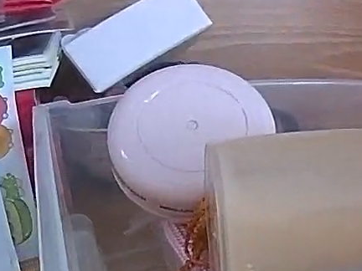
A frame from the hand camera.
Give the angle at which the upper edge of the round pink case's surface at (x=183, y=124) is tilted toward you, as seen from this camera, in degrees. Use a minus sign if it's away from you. -26
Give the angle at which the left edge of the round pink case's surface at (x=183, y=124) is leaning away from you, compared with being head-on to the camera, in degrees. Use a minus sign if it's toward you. -4
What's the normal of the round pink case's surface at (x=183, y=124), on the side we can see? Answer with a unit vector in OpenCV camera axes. [0.05, -0.42, -0.91]
